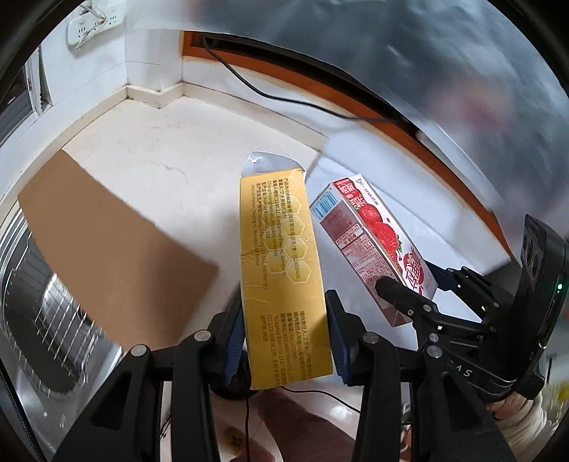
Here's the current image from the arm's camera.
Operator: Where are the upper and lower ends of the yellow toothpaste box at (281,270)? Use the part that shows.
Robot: (272,150) and (291,388)
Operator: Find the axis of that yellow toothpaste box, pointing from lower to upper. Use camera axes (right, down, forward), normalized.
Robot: x=-0.08, y=-0.94, z=0.33
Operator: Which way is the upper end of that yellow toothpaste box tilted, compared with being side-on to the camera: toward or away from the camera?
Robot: away
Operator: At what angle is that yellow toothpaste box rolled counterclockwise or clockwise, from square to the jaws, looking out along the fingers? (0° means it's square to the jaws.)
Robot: 6 degrees counterclockwise
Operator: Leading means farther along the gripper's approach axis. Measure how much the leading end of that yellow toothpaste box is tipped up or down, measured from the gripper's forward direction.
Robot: 58 degrees up
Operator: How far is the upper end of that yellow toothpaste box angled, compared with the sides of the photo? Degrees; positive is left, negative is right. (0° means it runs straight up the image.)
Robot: 5
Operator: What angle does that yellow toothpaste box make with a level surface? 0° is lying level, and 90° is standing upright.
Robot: 11 degrees
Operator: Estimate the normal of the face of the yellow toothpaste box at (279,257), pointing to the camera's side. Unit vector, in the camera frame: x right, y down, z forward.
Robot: x=0.08, y=-0.35, z=-0.93
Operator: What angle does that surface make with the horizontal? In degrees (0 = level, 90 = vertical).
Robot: 15 degrees
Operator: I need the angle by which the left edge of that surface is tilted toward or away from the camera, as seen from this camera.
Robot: 3 degrees toward
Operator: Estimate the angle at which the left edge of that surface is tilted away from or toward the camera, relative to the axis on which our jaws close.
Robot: 3 degrees toward
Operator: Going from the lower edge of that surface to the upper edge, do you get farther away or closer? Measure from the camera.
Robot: farther away
